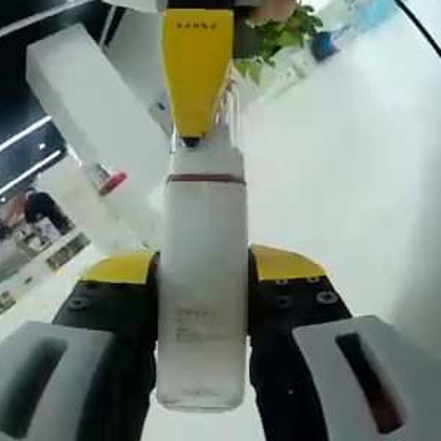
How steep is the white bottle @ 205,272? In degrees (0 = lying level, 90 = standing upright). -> 44°
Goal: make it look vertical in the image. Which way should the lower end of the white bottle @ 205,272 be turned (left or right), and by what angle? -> turn it right by 1°
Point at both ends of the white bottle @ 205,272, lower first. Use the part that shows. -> 202,412 and 207,127
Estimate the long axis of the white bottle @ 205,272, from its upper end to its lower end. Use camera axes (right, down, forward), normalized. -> x=0.01, y=0.99, z=-0.11
